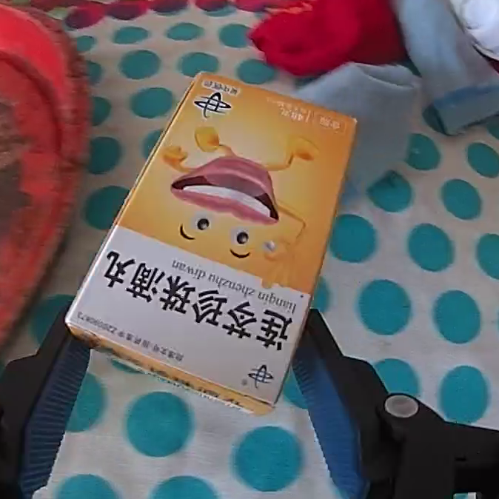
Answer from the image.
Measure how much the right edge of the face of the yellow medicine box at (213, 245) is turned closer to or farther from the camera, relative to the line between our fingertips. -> 1° closer.
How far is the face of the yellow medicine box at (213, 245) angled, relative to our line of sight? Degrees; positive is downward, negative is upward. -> -24
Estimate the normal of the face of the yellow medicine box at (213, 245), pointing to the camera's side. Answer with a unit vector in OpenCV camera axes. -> x=0.12, y=-0.41, z=-0.91
